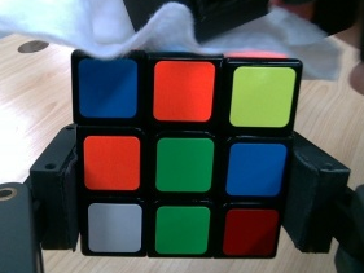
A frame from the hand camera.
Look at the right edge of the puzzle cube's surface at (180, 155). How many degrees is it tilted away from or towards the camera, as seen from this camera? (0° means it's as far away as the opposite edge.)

5° away.

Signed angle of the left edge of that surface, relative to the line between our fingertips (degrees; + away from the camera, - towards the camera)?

2

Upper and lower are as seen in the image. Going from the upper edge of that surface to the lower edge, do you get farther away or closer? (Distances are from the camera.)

Farther away.

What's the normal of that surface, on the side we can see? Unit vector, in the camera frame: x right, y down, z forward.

x=0.09, y=0.18, z=-0.98

